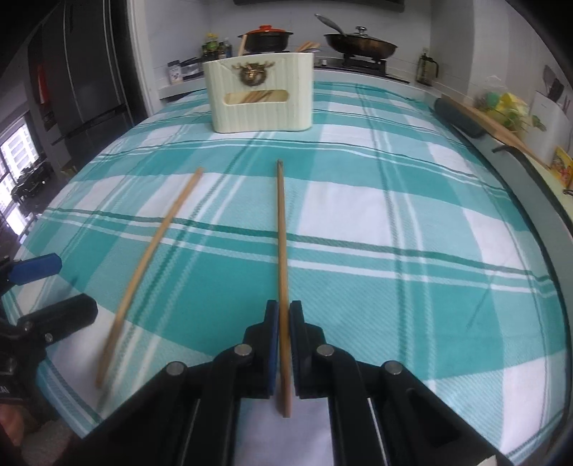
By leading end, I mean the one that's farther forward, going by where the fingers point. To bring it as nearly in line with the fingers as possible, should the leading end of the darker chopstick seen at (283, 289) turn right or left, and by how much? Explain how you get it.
Ends: upper (279, 160); lower (286, 417)
Axis, lower to upper (right, down, forward): x=-0.03, y=-0.73, z=0.68
Fingers: x=-0.02, y=-0.19, z=0.98
Result: Turn it 2° right
